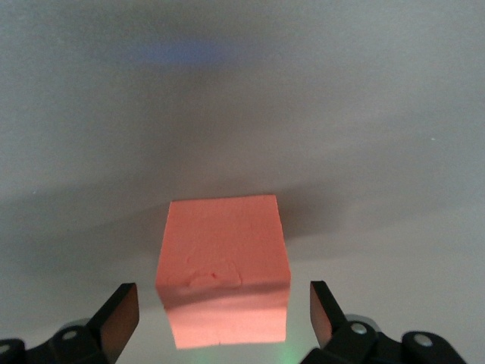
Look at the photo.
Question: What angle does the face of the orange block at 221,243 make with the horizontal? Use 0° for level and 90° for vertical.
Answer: 86°

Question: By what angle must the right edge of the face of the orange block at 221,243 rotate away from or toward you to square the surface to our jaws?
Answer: Turn it away from me by 2°

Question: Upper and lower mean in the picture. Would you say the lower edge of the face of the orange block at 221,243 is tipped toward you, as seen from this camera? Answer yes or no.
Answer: Yes

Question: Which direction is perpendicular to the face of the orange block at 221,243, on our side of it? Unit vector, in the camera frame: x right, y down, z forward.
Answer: x=-0.05, y=-0.76, z=-0.64

